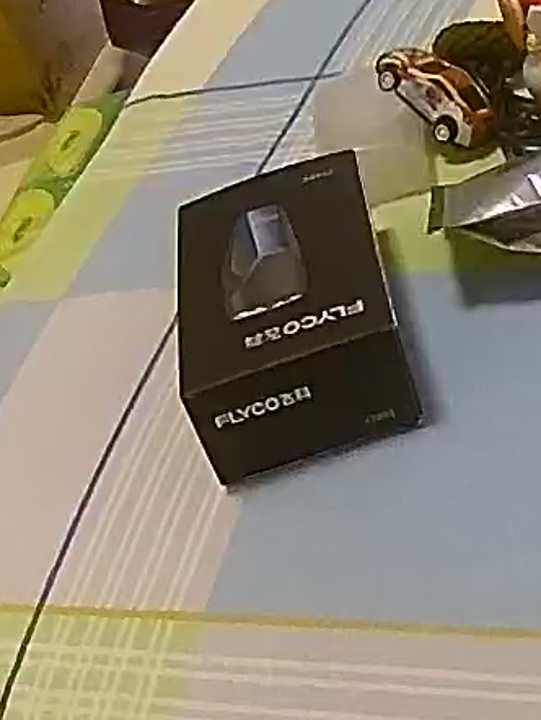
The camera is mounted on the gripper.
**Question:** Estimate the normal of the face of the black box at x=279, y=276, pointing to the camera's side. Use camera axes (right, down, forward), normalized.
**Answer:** (-0.31, -0.73, -0.61)

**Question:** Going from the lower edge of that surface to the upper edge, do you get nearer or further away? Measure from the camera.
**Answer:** Further away

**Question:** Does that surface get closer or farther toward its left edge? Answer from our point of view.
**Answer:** Farther

